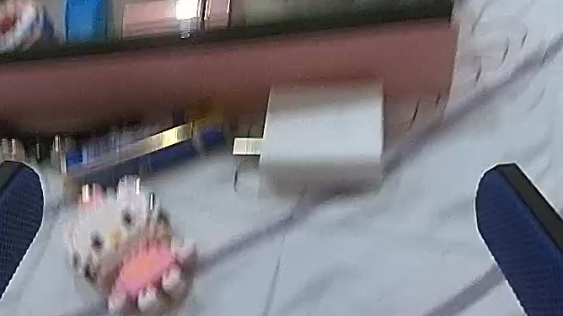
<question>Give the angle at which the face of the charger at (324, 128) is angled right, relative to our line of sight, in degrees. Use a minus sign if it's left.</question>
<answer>-8</answer>
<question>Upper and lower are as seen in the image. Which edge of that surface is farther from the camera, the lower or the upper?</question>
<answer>Upper.</answer>
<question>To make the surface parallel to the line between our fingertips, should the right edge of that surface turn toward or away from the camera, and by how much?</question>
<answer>Turn it away from the camera by 13°.</answer>
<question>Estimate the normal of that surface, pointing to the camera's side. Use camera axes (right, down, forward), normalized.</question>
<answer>(-0.18, -0.49, -0.85)</answer>
